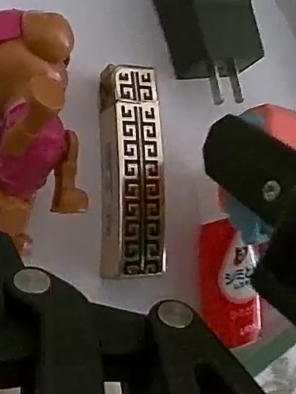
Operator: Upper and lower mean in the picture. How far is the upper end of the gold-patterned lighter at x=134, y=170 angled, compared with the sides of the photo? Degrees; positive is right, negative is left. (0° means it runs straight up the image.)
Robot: -1
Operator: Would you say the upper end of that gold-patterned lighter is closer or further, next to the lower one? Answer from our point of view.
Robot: Further.
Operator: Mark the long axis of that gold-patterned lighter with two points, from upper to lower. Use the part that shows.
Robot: x=128, y=62 and x=131, y=279
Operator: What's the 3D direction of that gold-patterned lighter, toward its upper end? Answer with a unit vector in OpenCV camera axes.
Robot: (-0.04, -0.99, 0.13)
